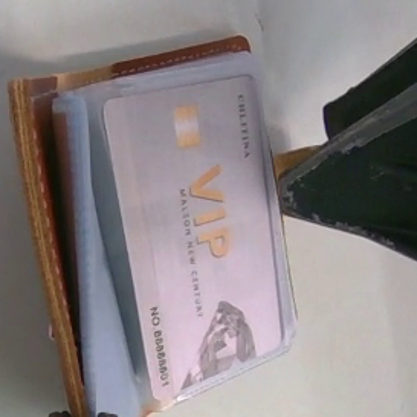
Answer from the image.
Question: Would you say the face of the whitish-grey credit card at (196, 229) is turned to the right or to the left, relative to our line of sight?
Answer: Right.

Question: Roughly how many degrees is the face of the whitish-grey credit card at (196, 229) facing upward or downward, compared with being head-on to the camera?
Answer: 0 degrees.

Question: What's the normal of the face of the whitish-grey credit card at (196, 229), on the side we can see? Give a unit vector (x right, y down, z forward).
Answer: x=0.68, y=-0.03, z=-0.73

